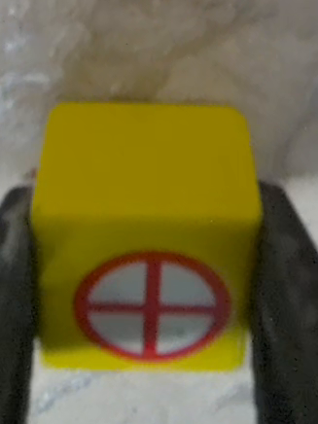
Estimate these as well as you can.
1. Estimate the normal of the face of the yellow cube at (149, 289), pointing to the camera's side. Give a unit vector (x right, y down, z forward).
x=0.02, y=0.65, z=-0.76
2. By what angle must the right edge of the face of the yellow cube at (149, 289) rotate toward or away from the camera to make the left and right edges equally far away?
Turn it toward the camera by 1°
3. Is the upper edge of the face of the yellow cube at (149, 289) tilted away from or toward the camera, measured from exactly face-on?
Toward
